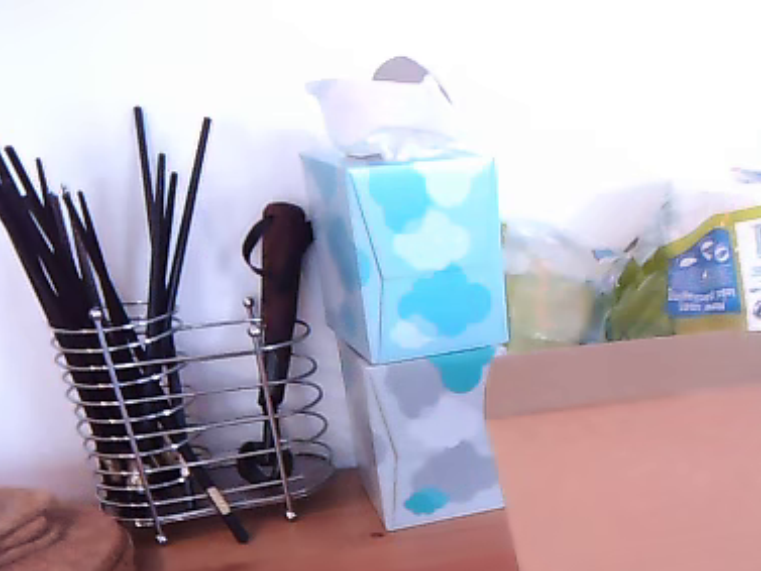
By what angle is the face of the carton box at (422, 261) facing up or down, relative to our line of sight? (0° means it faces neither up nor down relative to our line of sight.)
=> 13° down
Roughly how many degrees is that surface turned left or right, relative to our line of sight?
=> 17° right
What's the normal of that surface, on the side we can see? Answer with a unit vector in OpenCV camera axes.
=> (0.25, 0.23, -0.94)
